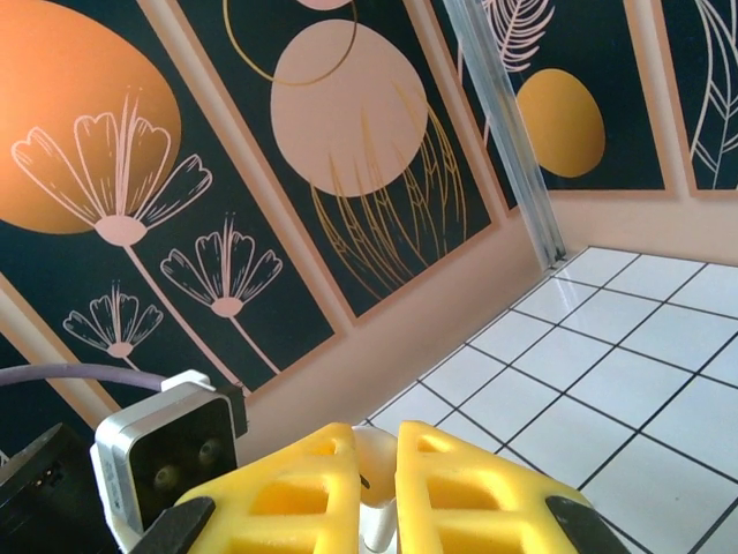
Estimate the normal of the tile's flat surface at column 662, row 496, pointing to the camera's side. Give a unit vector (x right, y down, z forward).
[-0.44, -0.82, -0.36]
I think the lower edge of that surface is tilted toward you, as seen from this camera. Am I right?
yes
